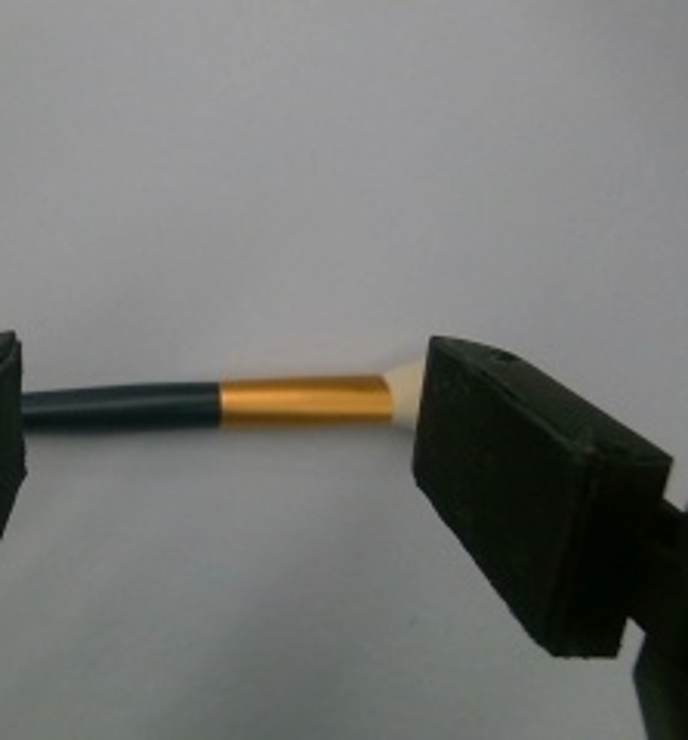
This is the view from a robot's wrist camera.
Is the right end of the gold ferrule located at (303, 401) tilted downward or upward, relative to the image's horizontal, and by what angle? 2 deg upward
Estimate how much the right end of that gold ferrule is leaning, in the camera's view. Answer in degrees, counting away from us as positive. 15
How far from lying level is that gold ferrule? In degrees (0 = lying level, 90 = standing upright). 1 deg
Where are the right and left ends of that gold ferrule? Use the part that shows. (390, 398) and (220, 405)
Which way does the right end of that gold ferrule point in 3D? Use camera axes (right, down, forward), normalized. (0.95, -0.04, 0.31)
